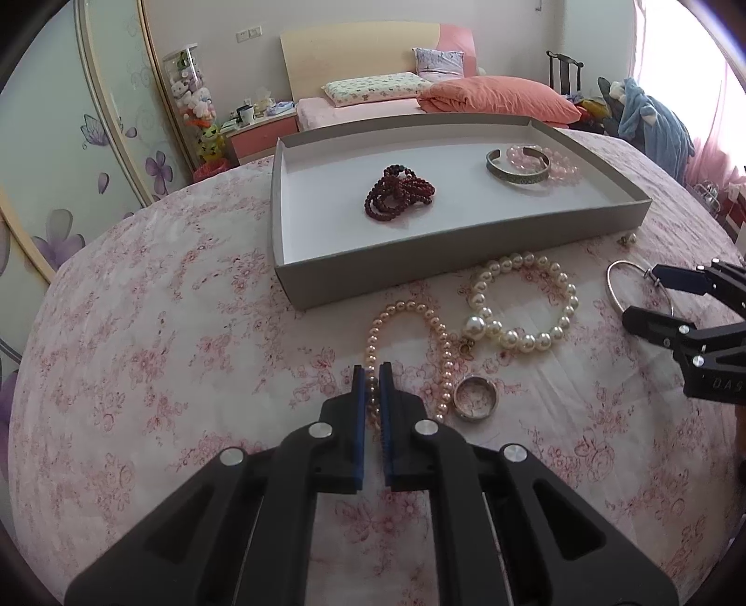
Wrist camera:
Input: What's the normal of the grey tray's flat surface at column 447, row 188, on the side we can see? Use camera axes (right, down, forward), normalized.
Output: (-0.08, -0.59, -0.81)
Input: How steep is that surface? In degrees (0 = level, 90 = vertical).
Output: 1 degree
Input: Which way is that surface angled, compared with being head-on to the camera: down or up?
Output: up
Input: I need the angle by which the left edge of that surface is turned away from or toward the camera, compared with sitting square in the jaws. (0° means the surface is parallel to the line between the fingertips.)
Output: away from the camera by 5 degrees
